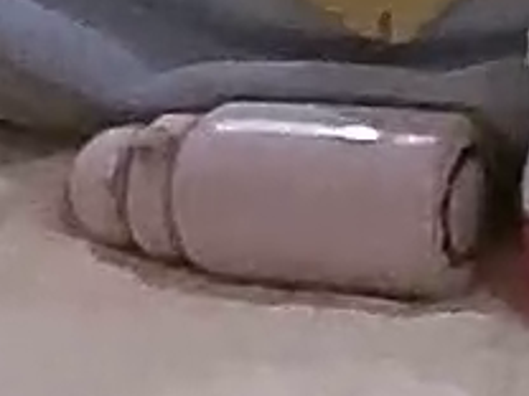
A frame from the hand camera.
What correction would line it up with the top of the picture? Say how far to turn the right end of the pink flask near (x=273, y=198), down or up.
turn it up by 4°

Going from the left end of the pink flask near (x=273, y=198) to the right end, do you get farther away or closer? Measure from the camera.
closer

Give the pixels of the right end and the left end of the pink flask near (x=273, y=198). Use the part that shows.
(x=484, y=218) and (x=63, y=185)

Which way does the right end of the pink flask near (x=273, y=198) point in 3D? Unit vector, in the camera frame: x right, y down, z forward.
(0.86, 0.09, -0.50)

